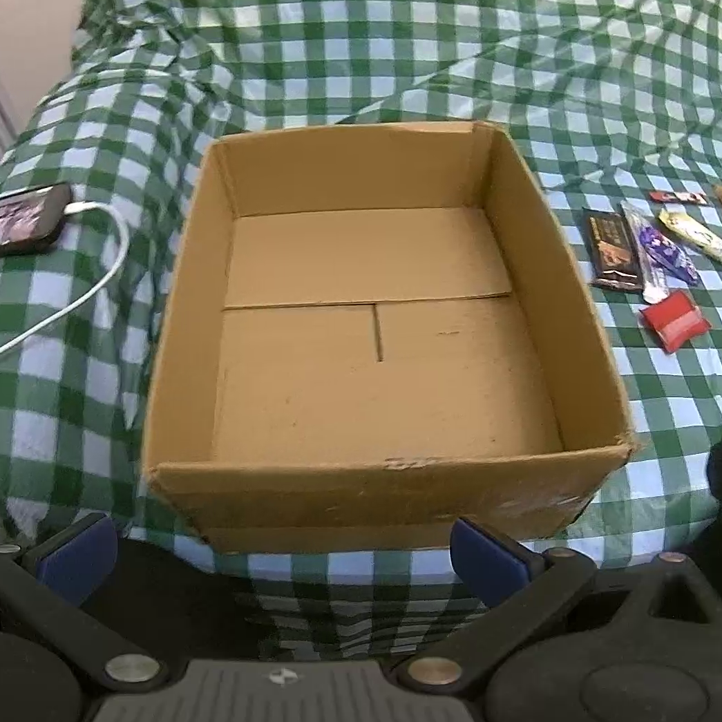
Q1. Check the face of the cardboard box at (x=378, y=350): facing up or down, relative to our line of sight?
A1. Up

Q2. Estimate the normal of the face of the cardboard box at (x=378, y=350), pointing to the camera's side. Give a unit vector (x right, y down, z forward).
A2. (-0.01, -0.57, -0.82)

